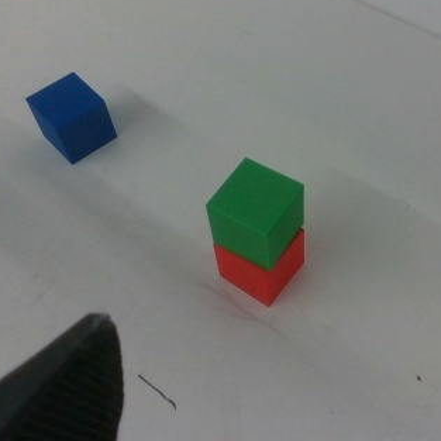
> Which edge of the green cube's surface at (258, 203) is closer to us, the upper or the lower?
the lower edge
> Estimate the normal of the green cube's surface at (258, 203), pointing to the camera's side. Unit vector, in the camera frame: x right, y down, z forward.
[-0.11, -0.51, -0.85]
